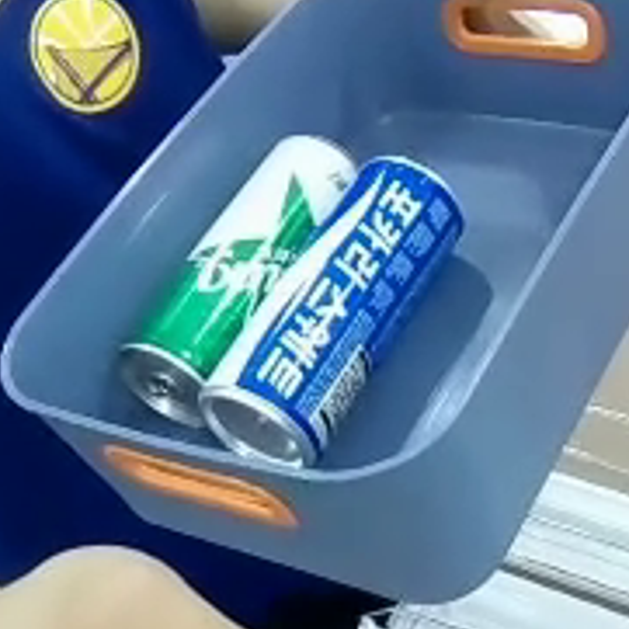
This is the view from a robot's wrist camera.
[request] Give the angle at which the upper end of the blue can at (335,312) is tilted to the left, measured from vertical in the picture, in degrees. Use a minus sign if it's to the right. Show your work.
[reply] Ends: upper (432,171); lower (241,455)
Result: -34
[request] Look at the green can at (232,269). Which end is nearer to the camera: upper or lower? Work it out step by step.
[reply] Ends: upper (330,141); lower (139,400)
Axis, lower to upper (right, down, forward): x=0.51, y=-0.74, z=0.44
Result: the lower end
